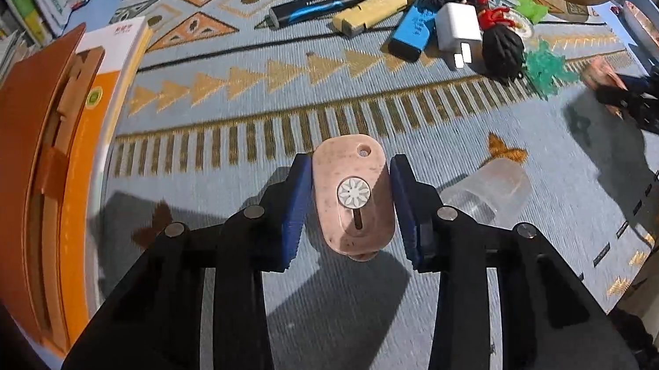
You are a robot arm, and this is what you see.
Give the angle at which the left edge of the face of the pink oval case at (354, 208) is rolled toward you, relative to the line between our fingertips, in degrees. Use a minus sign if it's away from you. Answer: -4
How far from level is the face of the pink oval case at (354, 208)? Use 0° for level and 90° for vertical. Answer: 18 degrees
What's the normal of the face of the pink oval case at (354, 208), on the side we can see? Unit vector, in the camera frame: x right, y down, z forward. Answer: [-0.13, 0.00, -0.99]
